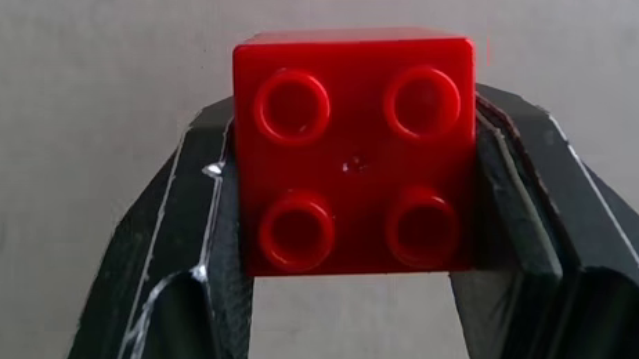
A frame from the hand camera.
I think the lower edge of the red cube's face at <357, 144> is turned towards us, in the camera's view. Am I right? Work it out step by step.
Normal (right, down, forward): (-0.01, 0.24, -0.97)
Result: No
